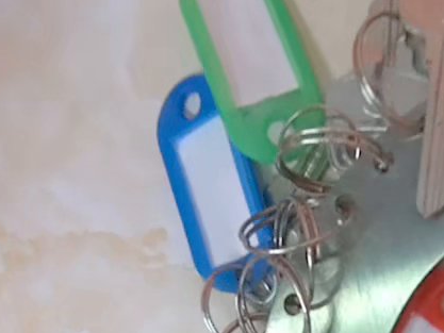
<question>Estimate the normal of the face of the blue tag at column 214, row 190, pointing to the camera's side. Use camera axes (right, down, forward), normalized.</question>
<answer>x=-0.49, y=-0.19, z=-0.85</answer>
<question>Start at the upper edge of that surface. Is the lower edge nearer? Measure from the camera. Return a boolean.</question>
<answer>true</answer>
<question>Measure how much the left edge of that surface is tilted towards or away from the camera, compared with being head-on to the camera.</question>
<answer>30° away</answer>
